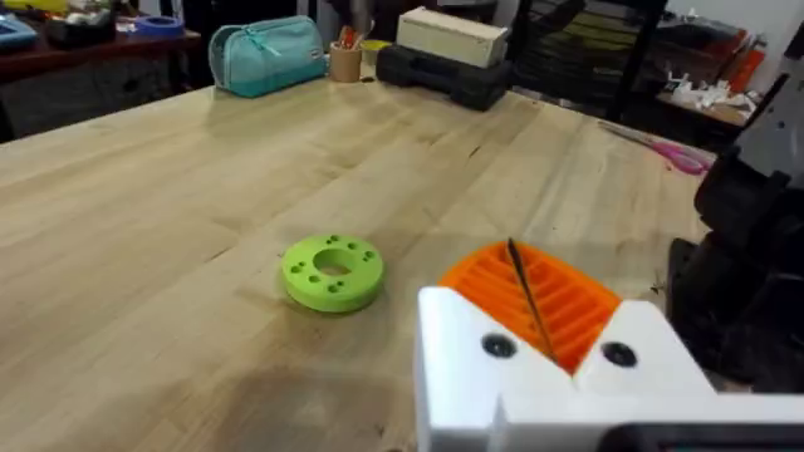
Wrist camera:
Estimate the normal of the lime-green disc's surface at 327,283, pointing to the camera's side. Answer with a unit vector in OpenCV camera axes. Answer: (0.15, -0.81, -0.57)
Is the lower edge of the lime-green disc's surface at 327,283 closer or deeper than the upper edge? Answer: closer
